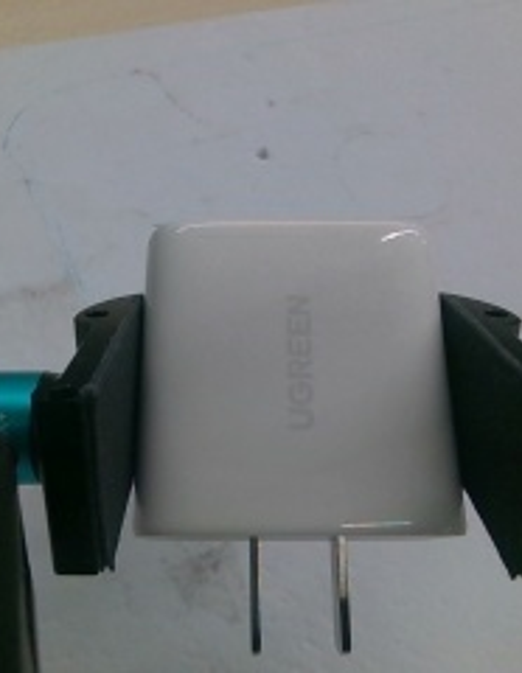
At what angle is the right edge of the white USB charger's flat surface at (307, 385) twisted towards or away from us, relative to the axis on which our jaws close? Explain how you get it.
Normal (right, down, forward): (0.03, -0.30, -0.95)
Line between the fingertips: (1.00, 0.01, 0.04)
Result: towards by 1°
